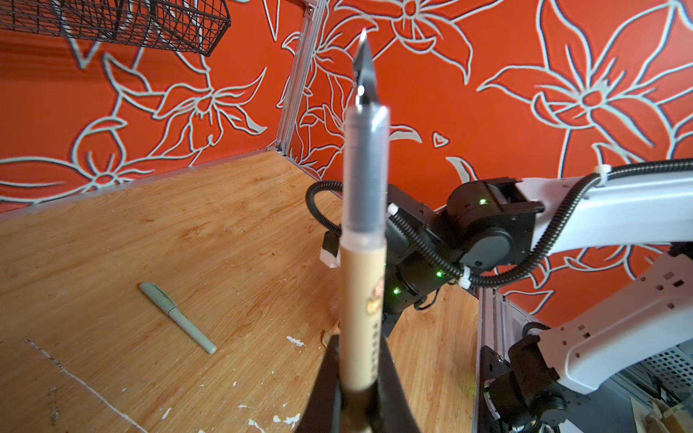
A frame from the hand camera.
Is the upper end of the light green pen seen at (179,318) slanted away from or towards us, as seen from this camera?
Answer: Away.
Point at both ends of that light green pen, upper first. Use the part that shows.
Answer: (142,281) and (214,352)
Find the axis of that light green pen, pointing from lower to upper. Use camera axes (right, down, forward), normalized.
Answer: (-0.80, -0.57, 0.17)
